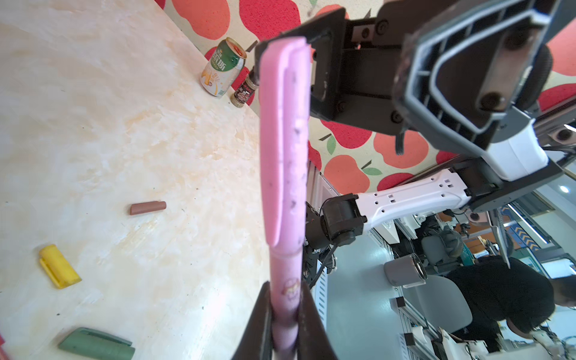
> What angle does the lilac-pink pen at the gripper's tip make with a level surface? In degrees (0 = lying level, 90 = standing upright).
39 degrees
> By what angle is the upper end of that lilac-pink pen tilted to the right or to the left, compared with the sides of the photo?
0 degrees
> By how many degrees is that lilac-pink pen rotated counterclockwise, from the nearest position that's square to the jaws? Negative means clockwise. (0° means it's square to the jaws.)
0
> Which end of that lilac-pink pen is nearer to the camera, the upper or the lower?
Upper
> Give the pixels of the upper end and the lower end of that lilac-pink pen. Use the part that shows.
<283, 37> and <285, 358>
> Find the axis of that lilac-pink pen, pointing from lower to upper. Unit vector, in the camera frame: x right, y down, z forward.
(0.00, -0.94, -0.34)
